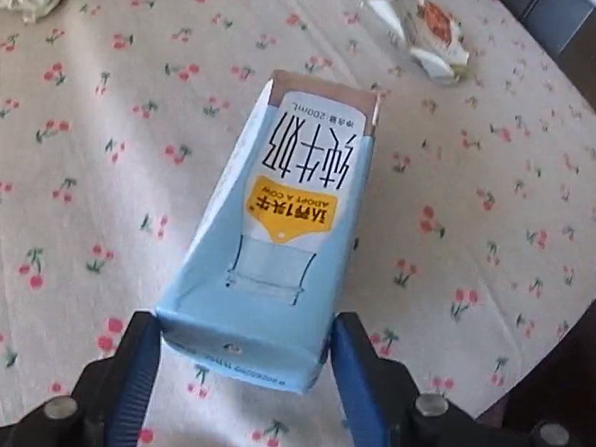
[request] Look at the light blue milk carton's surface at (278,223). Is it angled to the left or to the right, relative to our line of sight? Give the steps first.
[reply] Normal (right, down, forward): (0.15, -0.56, -0.81)
Result: right
